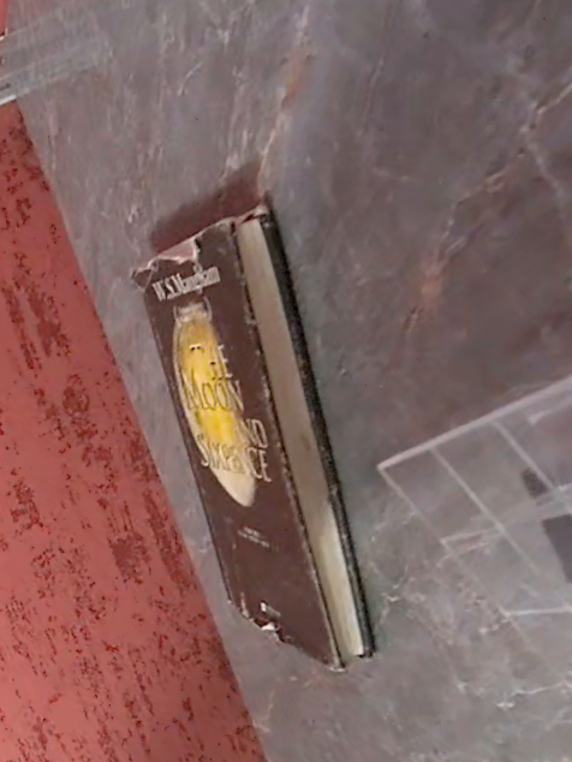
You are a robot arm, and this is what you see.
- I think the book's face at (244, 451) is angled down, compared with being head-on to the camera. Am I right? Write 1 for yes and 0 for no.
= 1
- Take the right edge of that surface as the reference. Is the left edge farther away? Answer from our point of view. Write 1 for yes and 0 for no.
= 1
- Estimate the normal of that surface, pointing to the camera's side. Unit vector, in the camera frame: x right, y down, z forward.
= (-0.86, 0.32, -0.41)
